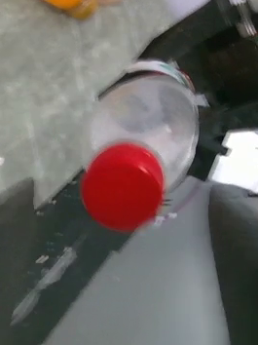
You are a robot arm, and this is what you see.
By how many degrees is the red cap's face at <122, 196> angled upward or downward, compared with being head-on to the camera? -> 30 degrees downward.
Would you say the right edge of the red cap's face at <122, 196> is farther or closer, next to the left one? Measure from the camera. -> Closer.
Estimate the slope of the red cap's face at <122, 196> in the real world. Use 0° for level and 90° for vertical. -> 61 degrees.
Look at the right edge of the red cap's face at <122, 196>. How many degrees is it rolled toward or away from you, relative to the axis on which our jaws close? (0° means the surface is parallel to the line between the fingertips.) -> 6 degrees toward me.
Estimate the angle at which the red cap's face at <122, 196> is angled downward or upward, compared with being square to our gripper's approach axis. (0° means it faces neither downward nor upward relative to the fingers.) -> 28 degrees upward.
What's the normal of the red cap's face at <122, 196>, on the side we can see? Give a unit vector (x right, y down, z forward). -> (-0.13, 0.44, -0.89)
